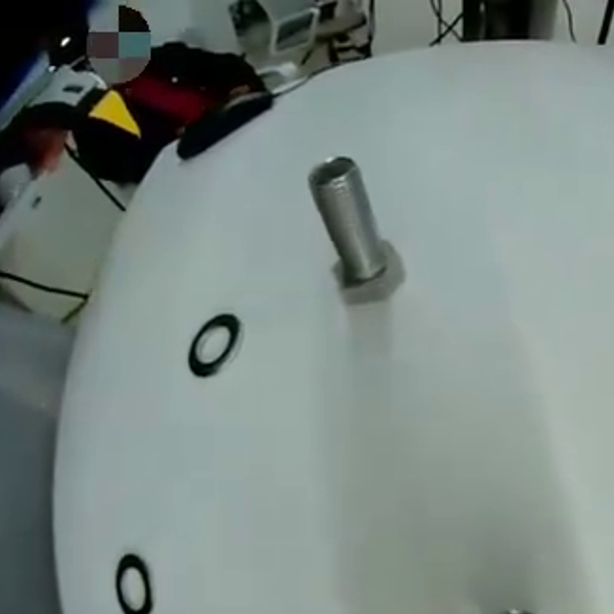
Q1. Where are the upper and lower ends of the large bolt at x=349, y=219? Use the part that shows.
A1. x=327, y=159 and x=373, y=280

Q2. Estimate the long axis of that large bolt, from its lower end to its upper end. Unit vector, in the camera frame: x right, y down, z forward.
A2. (-0.41, -0.60, -0.68)

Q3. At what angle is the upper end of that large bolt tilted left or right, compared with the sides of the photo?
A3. Left by 21 deg

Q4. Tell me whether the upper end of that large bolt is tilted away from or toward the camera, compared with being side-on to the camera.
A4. Toward

